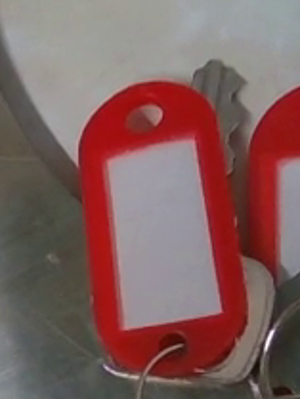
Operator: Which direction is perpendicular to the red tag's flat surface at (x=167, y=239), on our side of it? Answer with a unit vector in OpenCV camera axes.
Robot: (-0.22, -0.38, -0.90)
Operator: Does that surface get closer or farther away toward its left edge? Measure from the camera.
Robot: Farther away.
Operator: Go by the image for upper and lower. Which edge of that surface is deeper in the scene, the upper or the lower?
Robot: Upper.
